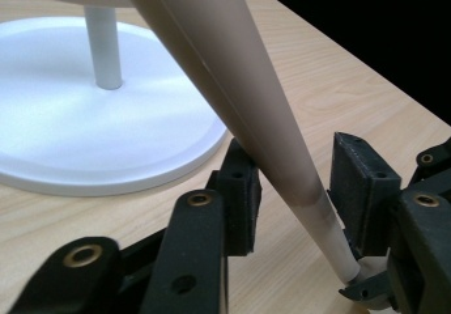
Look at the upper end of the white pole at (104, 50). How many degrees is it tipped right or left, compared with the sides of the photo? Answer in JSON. {"direction": "left", "degrees": 7}
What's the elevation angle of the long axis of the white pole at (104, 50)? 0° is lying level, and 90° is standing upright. 86 degrees
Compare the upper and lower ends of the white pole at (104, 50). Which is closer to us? the upper end
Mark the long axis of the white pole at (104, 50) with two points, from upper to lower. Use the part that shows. (98, 6) and (109, 89)
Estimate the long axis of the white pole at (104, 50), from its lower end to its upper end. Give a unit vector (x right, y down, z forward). x=0.16, y=-0.67, z=-0.72
